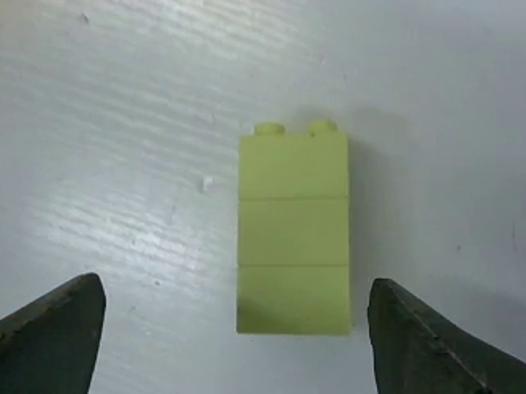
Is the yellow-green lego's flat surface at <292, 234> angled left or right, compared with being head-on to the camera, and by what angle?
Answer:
9 degrees left
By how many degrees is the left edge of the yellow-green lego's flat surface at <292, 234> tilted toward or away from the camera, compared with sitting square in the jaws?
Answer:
12 degrees away from the camera
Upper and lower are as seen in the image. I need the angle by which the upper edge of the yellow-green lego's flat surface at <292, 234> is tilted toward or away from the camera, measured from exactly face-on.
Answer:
6 degrees away from the camera
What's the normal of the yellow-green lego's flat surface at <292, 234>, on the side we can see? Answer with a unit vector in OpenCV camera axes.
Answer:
(-0.20, -0.16, -0.97)
